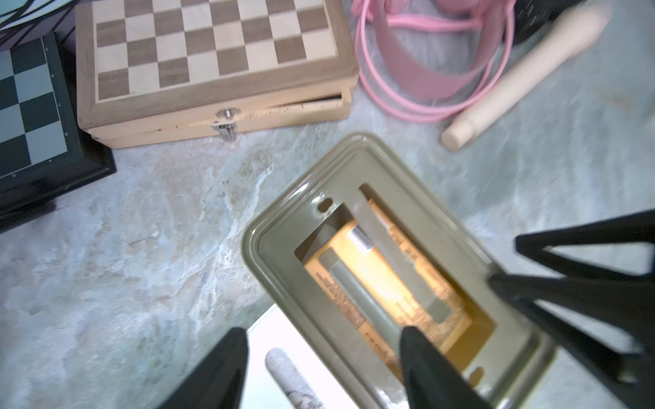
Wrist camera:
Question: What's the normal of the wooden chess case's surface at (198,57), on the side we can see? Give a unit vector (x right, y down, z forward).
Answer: x=0.02, y=-0.20, z=-0.98

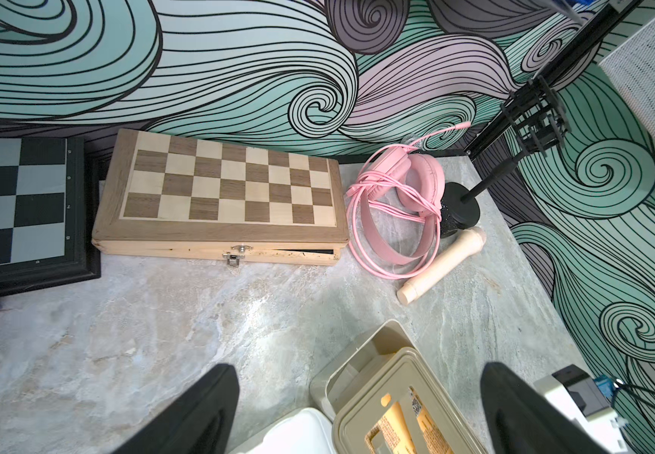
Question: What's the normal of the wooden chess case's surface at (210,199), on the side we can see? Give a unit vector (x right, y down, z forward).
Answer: x=0.28, y=-0.43, z=-0.86

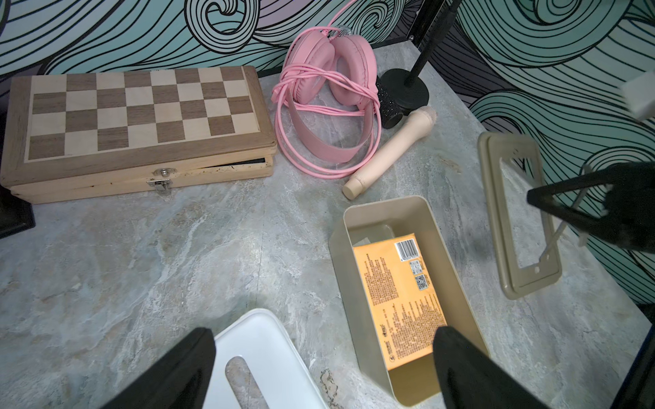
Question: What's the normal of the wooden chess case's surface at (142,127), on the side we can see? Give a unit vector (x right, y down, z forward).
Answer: x=0.22, y=-0.38, z=-0.90

